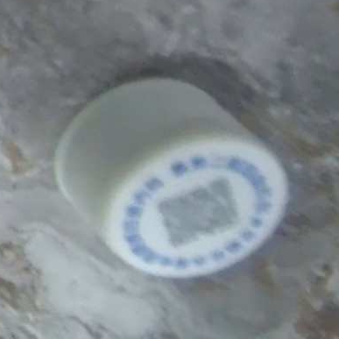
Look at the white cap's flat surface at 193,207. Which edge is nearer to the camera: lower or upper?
The upper edge
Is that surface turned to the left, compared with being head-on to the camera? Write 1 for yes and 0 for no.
0
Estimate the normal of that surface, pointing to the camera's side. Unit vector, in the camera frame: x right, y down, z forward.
(0.56, 0.62, -0.54)
